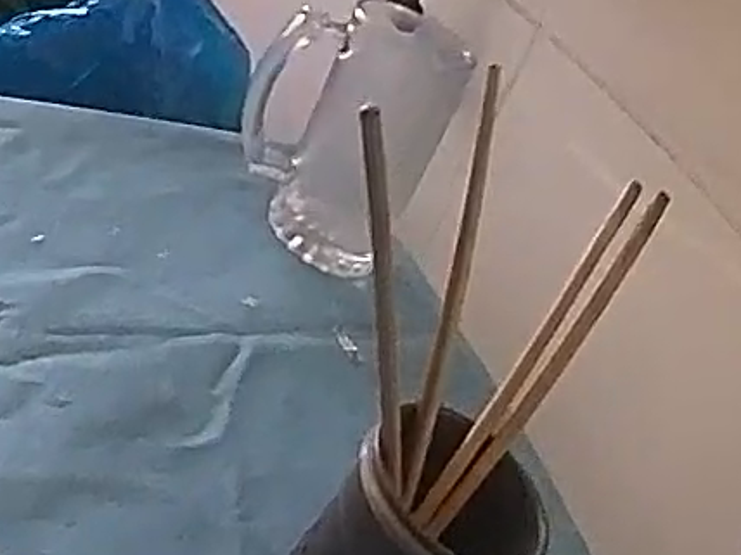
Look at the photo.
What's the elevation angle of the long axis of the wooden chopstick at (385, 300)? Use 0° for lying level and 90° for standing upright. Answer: 57°
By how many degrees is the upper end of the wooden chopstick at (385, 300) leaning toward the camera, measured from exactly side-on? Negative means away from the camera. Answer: 25
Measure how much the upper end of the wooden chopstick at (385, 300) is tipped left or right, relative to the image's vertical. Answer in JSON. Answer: {"direction": "left", "degrees": 3}
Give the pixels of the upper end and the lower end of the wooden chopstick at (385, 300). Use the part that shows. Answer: (366, 106) and (388, 495)
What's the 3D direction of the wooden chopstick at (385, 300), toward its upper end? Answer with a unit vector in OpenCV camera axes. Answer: x=-0.07, y=-0.92, z=-0.38
